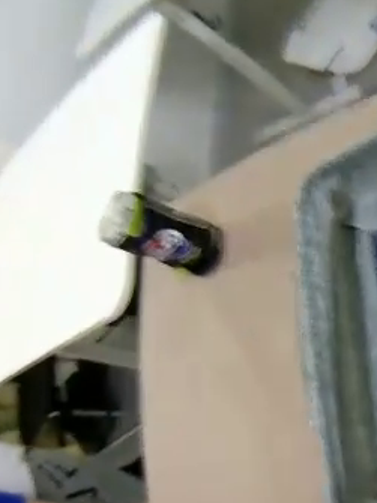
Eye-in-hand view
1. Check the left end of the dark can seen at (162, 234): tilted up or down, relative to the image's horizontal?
up
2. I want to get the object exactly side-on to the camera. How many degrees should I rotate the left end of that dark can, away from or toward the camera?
turn it away from the camera by 30 degrees
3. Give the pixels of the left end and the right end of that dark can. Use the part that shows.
(104, 211) and (220, 256)
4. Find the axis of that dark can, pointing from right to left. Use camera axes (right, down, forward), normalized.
x=-0.79, y=-0.30, z=-0.54
